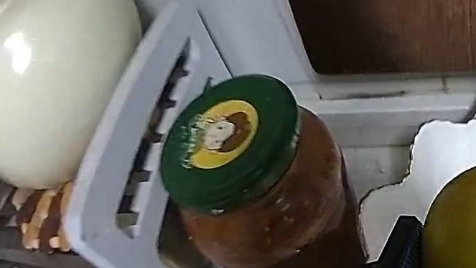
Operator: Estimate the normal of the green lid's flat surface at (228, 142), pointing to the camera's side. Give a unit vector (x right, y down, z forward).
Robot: [-0.43, -0.61, -0.67]
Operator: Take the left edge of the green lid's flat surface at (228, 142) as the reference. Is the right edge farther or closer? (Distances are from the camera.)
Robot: Closer.
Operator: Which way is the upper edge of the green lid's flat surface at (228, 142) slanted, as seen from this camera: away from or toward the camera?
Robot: Away.
